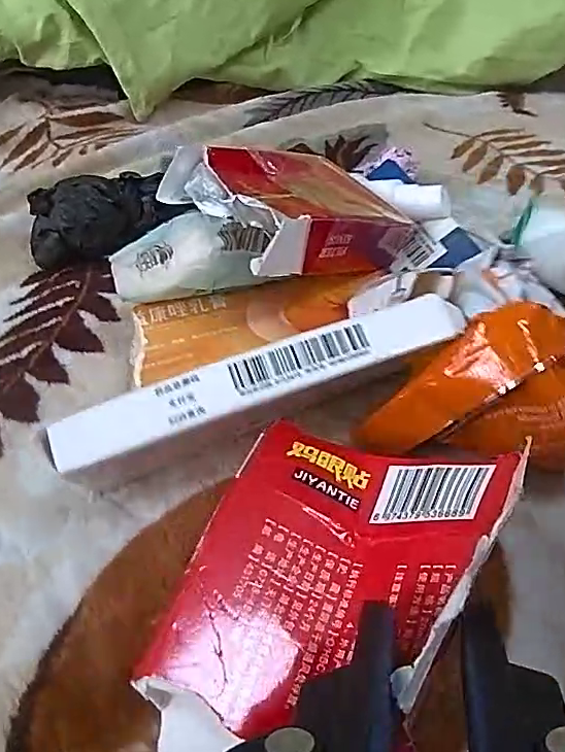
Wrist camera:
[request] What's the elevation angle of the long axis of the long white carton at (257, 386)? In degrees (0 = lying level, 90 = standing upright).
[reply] 9°.
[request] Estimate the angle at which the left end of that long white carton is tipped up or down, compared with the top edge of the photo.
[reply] 22° down.
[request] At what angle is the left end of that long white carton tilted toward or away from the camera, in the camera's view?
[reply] 6° toward the camera.
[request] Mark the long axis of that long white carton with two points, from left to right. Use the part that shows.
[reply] (57, 472) and (462, 310)
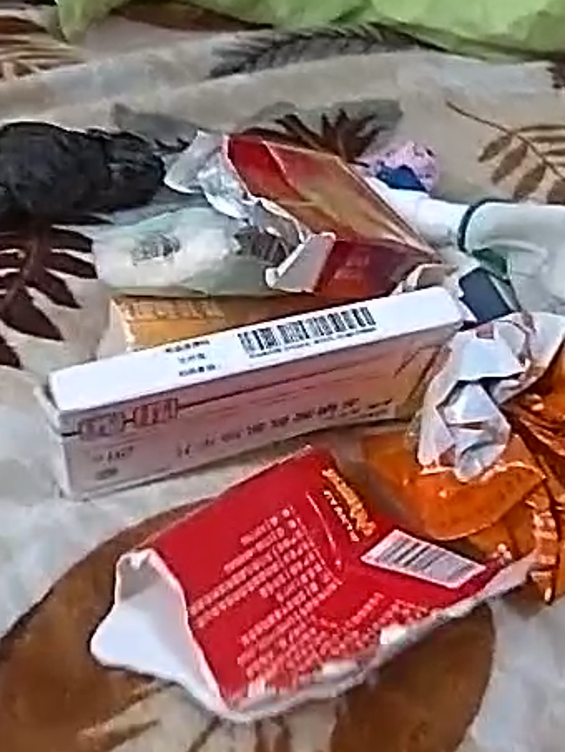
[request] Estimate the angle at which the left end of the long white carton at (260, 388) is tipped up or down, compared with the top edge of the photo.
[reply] 16° down.
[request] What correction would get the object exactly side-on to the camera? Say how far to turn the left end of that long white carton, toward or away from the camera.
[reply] Turn it 10° away from the camera.
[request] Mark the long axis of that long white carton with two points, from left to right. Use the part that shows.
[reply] (52, 448) and (469, 331)
